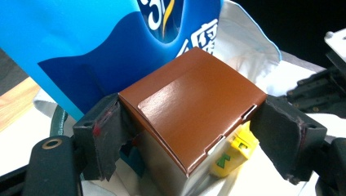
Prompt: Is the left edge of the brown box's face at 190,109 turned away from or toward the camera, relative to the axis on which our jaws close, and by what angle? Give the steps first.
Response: Normal (right, down, forward): [0.04, -0.53, -0.85]
Line between the fingertips: [1.00, 0.00, 0.00]
Result: 2° toward the camera.

